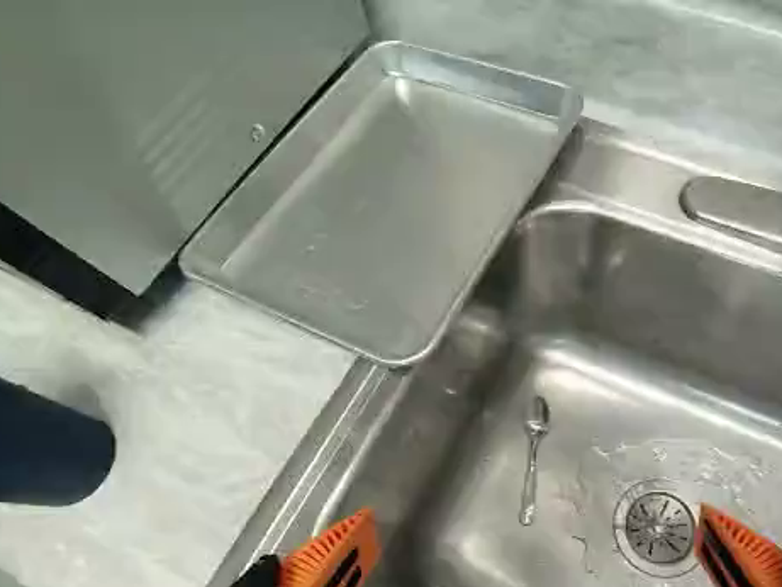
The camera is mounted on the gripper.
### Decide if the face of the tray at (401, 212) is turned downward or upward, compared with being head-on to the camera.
Upward.

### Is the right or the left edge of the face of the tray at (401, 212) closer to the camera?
The right edge.

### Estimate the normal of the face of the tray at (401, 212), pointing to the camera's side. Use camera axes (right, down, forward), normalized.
x=-0.30, y=-0.58, z=-0.75

